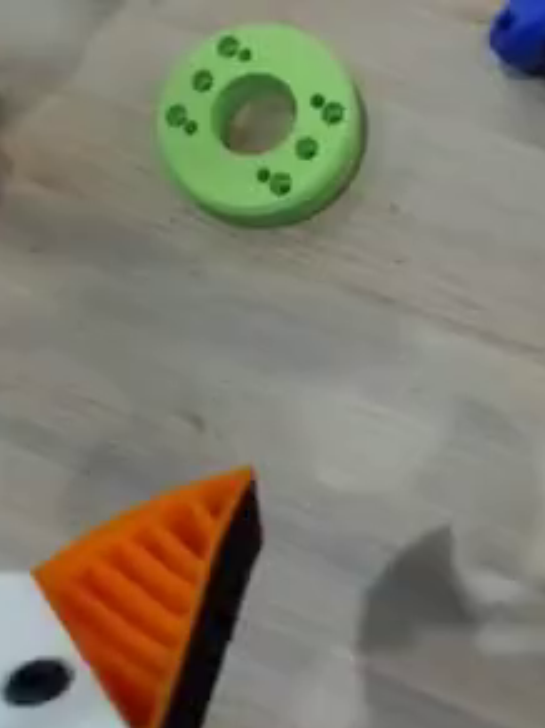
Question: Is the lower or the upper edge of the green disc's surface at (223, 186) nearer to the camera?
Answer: the lower edge

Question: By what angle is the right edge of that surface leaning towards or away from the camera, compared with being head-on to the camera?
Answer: towards the camera by 19 degrees

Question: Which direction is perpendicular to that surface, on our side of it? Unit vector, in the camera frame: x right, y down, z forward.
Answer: (-0.26, -0.20, -0.94)

